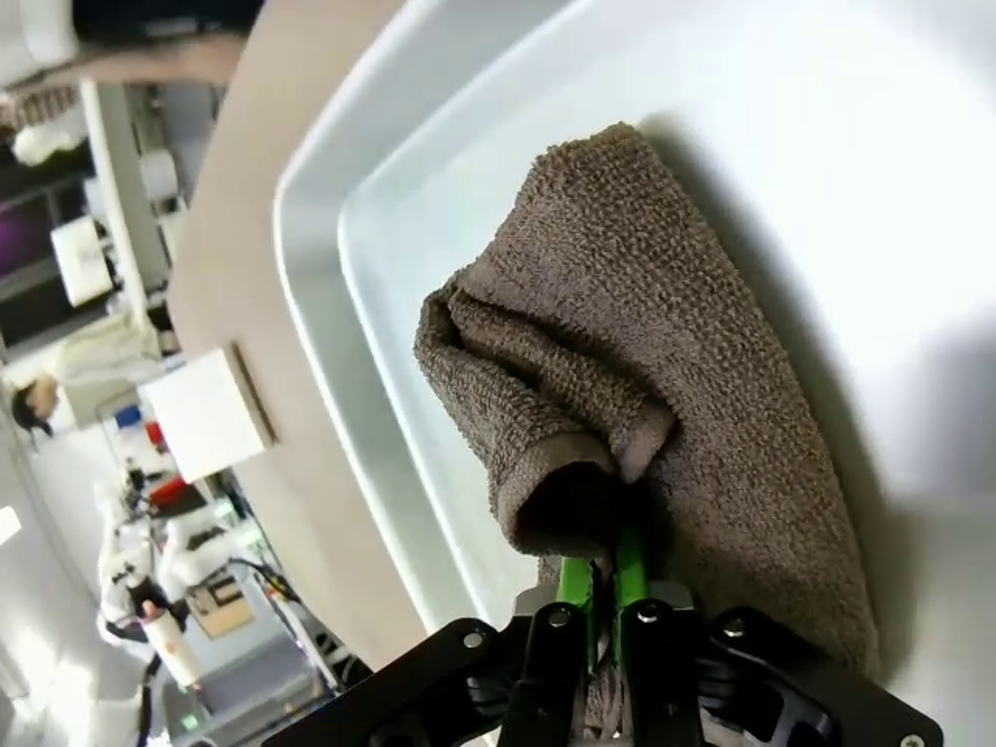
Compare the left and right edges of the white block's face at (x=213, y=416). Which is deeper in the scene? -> Left
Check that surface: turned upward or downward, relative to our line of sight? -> Down
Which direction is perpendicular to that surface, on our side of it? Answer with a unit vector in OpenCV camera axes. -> [-0.09, 0.16, -0.98]
